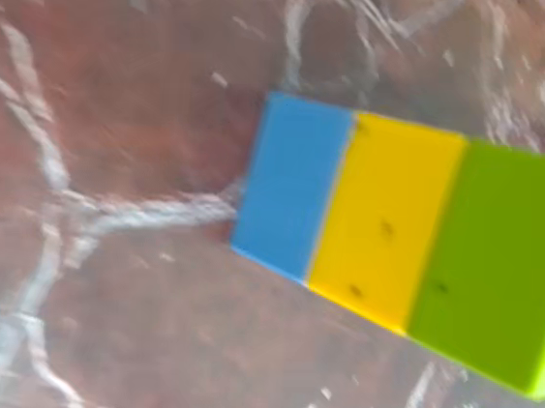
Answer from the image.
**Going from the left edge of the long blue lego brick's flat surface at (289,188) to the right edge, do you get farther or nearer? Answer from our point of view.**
nearer

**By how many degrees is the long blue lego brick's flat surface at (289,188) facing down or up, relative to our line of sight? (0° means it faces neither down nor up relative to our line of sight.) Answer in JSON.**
{"direction": "up", "degrees": 3}

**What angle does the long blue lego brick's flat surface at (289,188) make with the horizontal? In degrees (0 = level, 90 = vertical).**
90 deg

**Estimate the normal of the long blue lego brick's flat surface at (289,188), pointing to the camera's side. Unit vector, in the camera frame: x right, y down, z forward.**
[-0.58, -0.02, -0.81]

